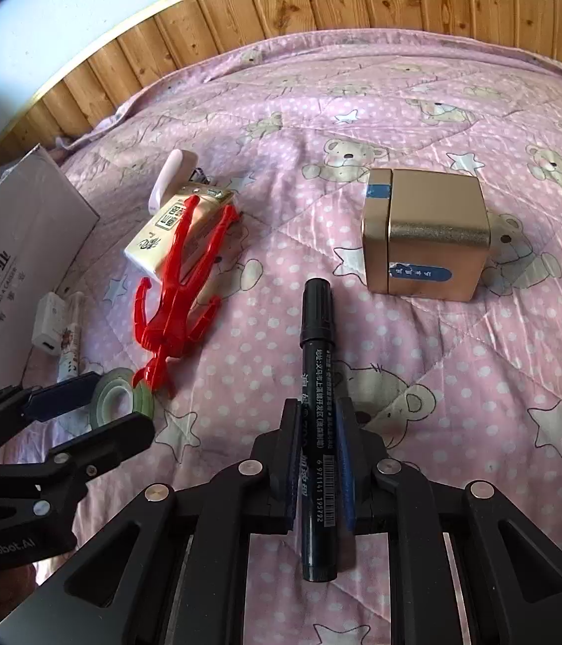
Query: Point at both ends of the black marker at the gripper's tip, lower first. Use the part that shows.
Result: (318, 581) and (316, 278)
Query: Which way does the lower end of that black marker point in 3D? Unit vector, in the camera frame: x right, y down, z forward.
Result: x=-0.05, y=0.86, z=-0.51
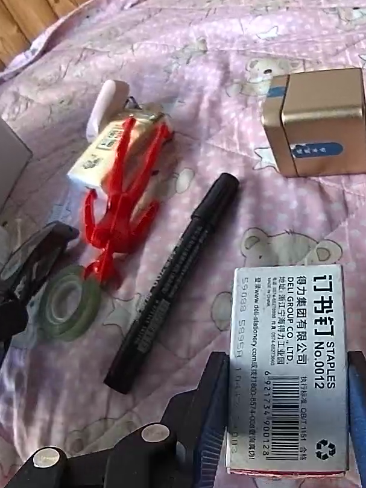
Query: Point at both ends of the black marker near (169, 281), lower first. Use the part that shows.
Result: (115, 390) and (230, 174)
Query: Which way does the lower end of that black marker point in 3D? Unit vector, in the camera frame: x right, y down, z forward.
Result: x=-0.47, y=0.83, z=-0.30
